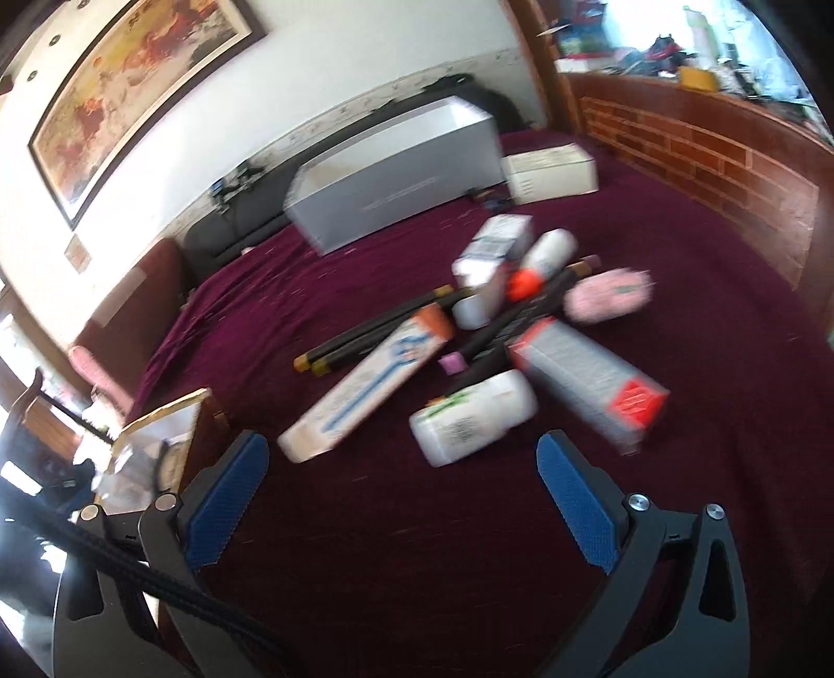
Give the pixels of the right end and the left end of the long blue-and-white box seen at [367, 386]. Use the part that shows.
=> [445, 311] and [289, 460]
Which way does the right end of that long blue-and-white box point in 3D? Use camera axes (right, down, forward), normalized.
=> [0.70, -0.68, 0.22]
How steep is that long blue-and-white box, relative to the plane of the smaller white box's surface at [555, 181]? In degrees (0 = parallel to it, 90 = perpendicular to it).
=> 47 degrees
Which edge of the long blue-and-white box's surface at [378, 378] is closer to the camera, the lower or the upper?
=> Lower
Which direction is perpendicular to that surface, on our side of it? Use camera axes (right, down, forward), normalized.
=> [-0.18, -0.48, -0.86]
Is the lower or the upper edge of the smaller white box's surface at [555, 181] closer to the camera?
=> Upper
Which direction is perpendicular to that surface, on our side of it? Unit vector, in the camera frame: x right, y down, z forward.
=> [-0.16, 0.69, -0.70]
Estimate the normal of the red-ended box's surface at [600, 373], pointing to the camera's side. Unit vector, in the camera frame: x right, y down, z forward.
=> [-0.38, -0.64, -0.67]
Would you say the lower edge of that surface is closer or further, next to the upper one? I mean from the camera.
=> Closer
